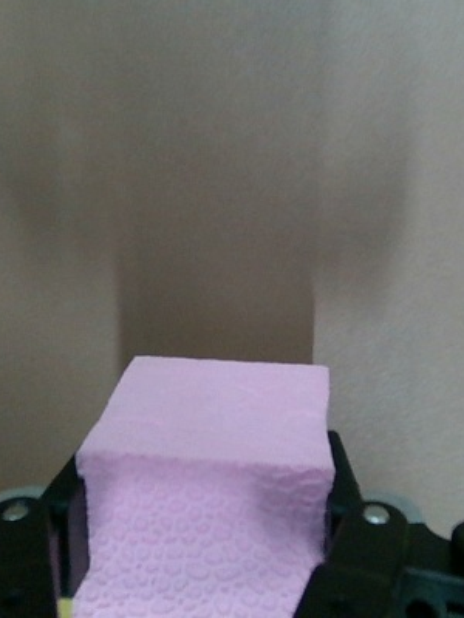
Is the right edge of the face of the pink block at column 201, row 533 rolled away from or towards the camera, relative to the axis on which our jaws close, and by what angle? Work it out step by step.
Normal (right, down, forward): [-0.12, 0.21, -0.97]
Line between the fingertips: [1.00, -0.02, -0.04]
Result: 5° towards
